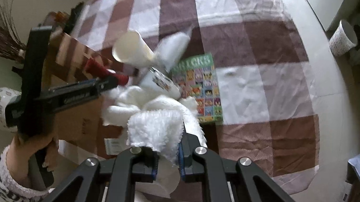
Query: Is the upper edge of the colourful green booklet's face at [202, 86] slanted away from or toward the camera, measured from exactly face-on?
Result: Away from the camera.
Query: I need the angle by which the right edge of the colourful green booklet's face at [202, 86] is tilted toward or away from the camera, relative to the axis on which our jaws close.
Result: 24 deg toward the camera.
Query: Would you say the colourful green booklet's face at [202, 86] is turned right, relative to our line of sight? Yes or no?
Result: No.
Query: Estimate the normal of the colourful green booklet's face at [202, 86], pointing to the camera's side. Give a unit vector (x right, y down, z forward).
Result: (-0.32, -0.17, -0.93)
